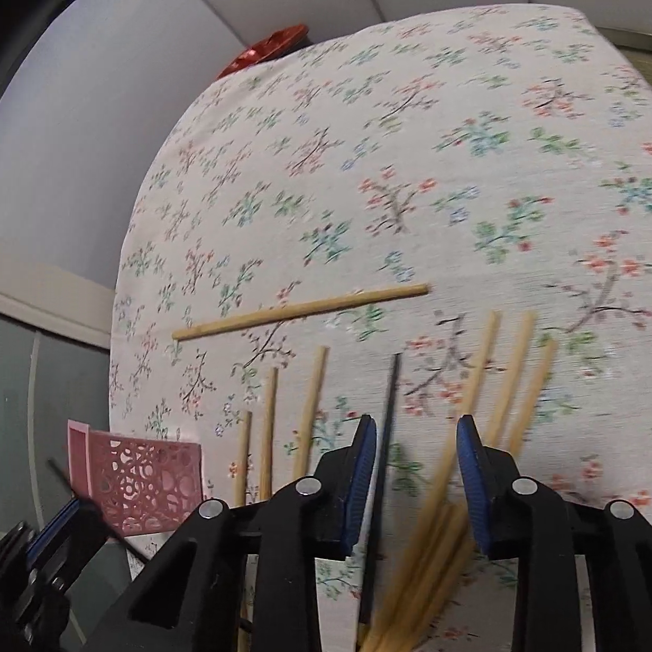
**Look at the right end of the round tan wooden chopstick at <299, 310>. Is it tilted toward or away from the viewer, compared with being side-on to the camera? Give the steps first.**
Ends: right <430, 288>; left <172, 338>
Axis, left to right (right, down, forward): x=0.84, y=-0.12, z=-0.52
Result: Toward the viewer.

